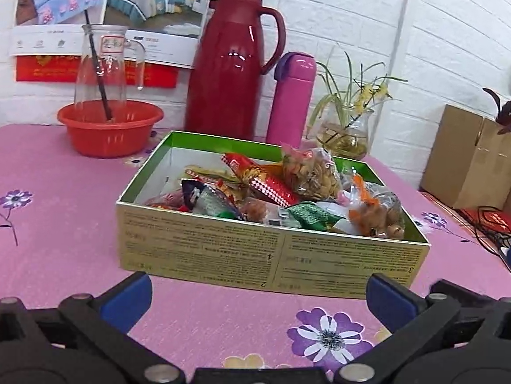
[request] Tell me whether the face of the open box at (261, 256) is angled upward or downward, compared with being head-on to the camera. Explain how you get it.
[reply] Normal (right, down, forward): (0.00, 0.46, -0.89)
Result: Down.
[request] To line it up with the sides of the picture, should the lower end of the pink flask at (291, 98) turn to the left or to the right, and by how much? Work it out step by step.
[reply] Ends: lower (284, 146); upper (297, 51)
Result: Turn it right by 8 deg.
